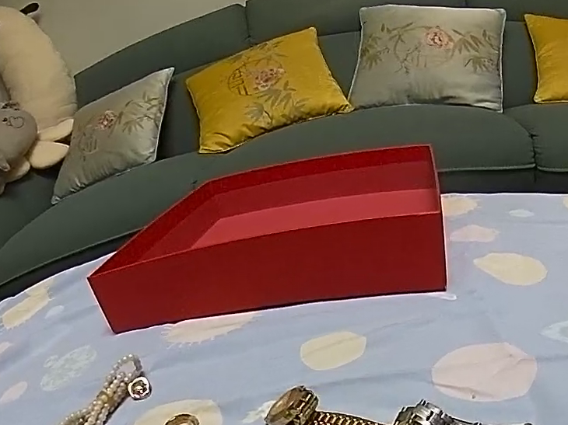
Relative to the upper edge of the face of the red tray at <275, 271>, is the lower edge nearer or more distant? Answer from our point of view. More distant
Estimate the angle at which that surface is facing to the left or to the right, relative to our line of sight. 15° left
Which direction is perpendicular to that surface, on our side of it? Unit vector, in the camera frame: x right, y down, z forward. [-0.23, 0.34, -0.91]
